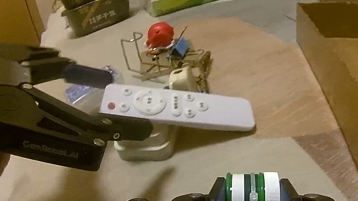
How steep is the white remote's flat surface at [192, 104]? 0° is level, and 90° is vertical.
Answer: 28°
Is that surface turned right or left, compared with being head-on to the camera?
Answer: Right
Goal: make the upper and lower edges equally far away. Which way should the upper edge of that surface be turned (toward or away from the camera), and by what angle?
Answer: Turn it toward the camera by 38°
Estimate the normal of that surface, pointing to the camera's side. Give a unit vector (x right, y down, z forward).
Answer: x=0.18, y=-0.61, z=-0.77
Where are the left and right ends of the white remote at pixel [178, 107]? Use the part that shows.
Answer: [101, 97] and [255, 118]
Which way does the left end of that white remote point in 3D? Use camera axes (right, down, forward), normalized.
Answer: x=-0.98, y=-0.14, z=-0.11
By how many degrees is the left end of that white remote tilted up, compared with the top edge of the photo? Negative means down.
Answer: 8
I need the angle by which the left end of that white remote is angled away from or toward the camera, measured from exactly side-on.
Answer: Toward by 7°
